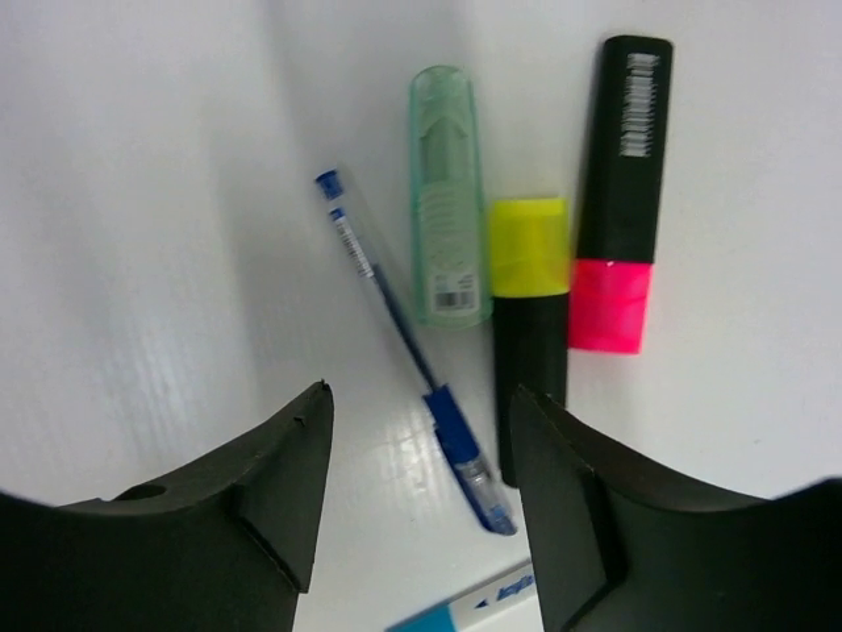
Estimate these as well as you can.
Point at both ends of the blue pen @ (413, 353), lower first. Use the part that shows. (508, 536) and (321, 174)
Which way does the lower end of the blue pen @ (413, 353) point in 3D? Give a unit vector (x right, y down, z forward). [0.45, 0.88, 0.14]
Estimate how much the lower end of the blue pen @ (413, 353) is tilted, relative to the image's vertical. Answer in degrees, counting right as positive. 27
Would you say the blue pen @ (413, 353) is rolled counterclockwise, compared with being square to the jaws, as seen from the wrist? Yep
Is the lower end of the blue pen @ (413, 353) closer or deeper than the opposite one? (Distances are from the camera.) Deeper
